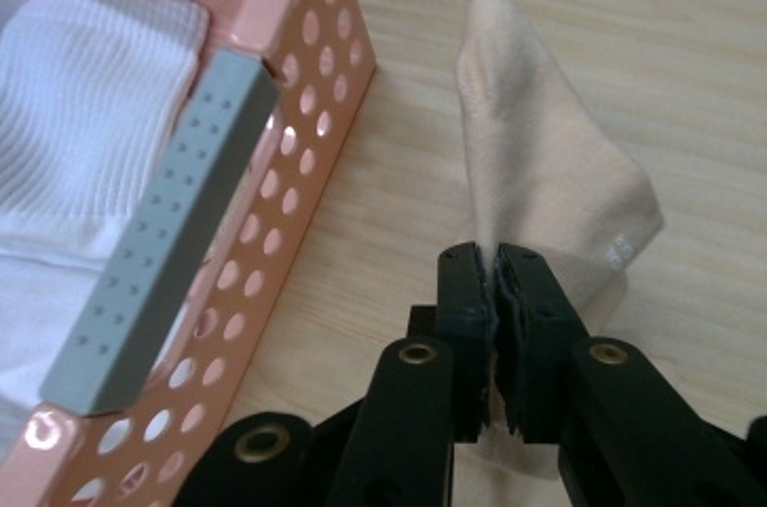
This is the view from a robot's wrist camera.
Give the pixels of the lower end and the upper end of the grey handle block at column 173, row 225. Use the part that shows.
column 79, row 415 and column 255, row 58

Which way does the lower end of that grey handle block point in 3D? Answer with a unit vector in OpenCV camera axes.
(-0.36, 0.92, -0.13)

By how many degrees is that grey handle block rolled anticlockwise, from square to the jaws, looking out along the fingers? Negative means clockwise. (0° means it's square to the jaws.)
-22

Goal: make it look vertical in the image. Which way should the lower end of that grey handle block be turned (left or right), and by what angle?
Turn it 26° right

